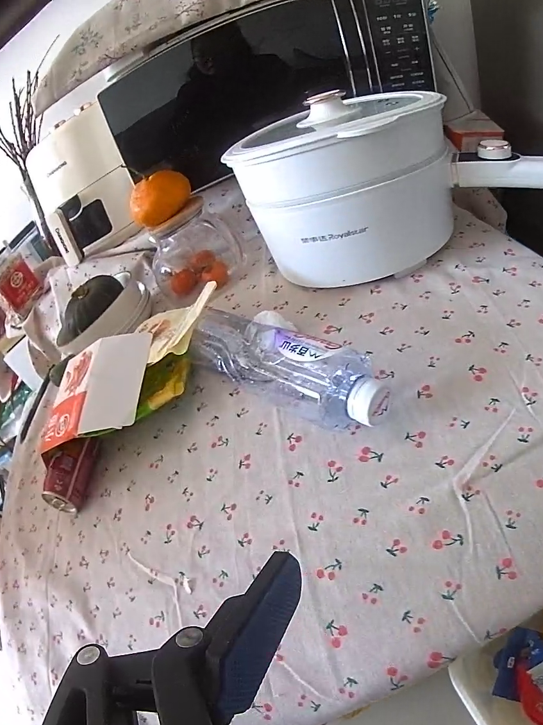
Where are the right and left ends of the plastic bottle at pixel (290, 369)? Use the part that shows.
(386, 411) and (195, 328)
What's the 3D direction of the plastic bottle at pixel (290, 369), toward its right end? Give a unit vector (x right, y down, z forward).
x=0.70, y=0.31, z=-0.65
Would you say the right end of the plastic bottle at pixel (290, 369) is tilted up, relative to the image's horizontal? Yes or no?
No.
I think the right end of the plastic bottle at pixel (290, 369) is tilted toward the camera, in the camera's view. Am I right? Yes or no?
Yes.
